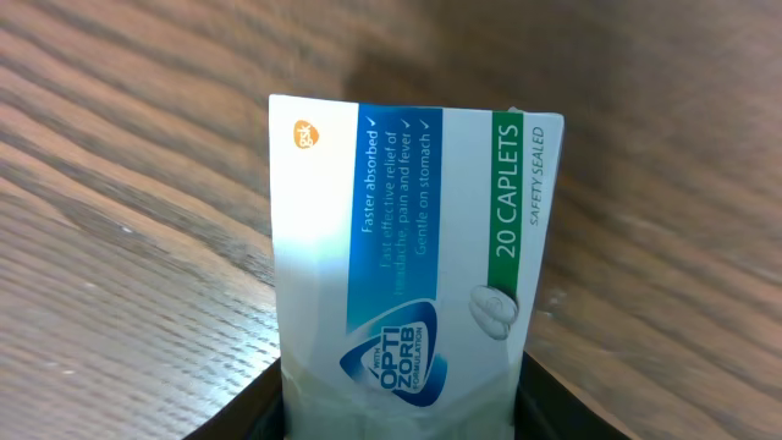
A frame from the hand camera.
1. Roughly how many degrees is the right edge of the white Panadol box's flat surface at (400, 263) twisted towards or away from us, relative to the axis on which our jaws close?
towards by 1°
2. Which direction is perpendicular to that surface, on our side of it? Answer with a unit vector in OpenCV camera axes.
x=-0.03, y=0.06, z=-1.00
